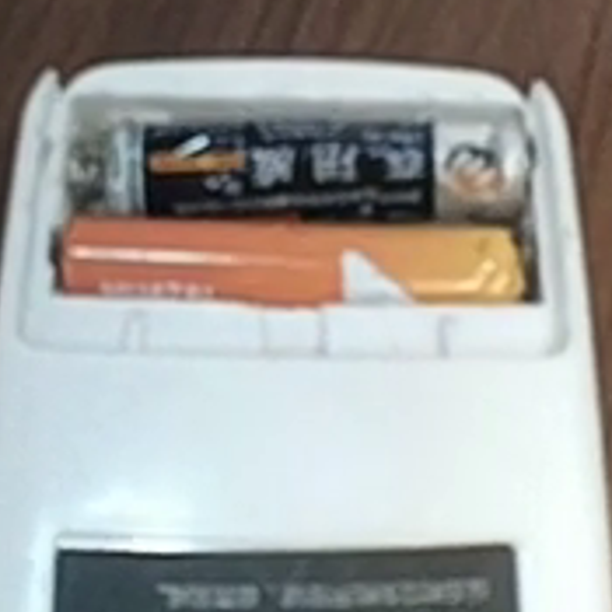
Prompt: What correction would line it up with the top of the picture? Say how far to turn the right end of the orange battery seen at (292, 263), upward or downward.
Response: Turn it upward by 2°

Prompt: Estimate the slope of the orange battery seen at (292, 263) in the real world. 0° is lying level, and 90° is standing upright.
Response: 0°

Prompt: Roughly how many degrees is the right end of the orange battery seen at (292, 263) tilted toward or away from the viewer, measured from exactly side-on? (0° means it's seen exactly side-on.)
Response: Away from the viewer by 1°

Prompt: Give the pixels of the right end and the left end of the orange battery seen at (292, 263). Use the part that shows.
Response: (523, 268) and (61, 253)

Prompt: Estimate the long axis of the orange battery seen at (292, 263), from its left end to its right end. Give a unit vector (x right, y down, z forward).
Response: [1.00, 0.03, 0.03]

